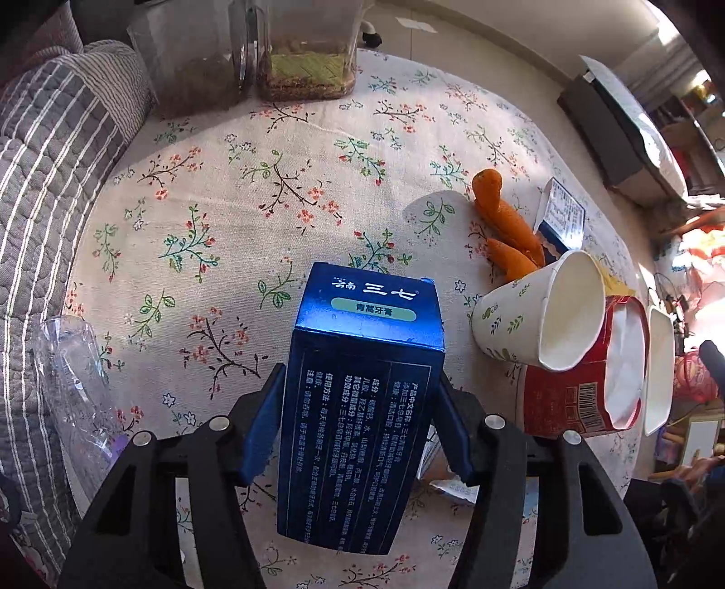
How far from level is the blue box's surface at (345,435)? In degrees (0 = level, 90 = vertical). 15 degrees
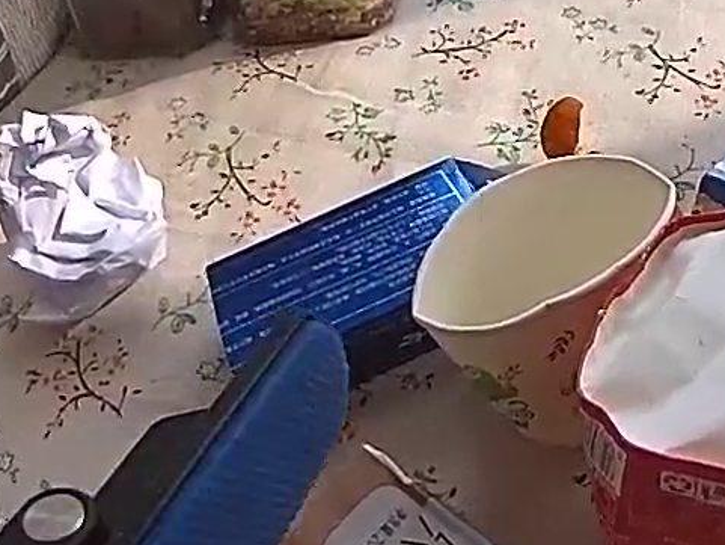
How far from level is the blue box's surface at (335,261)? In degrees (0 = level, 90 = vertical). 2 degrees
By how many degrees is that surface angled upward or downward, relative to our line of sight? 41 degrees up
